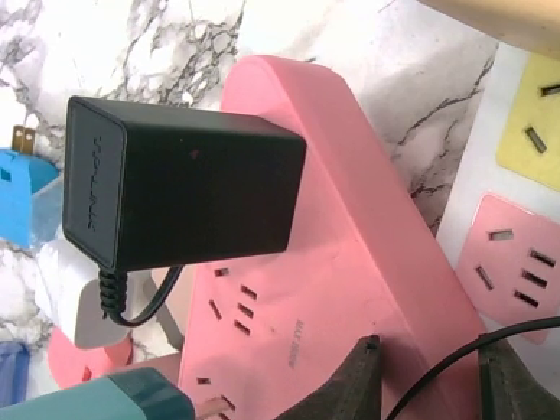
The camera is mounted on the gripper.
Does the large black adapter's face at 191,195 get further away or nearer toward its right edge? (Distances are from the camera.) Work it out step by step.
Normal (right, down, forward): x=0.60, y=0.30, z=-0.74
Result: Further away.
